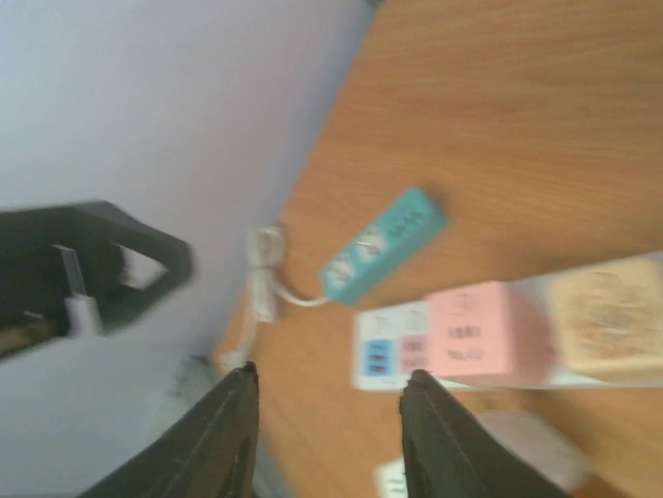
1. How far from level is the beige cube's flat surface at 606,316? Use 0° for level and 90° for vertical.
1 degree
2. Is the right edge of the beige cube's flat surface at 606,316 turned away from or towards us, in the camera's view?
towards
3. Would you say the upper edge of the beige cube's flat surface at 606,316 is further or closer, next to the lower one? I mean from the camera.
further
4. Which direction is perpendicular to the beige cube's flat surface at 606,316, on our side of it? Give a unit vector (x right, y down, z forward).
x=-0.72, y=-0.31, z=-0.62
